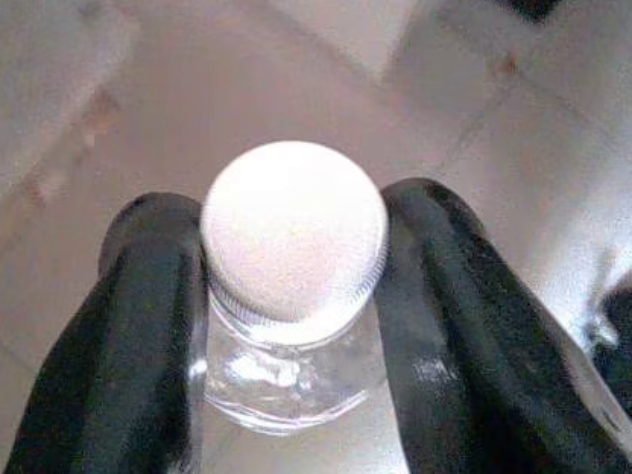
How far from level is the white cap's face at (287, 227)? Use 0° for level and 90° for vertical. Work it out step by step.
Normal (right, down, forward): [0.11, -0.22, -0.97]
Up: [-0.03, 0.05, -1.00]
Result: 18°

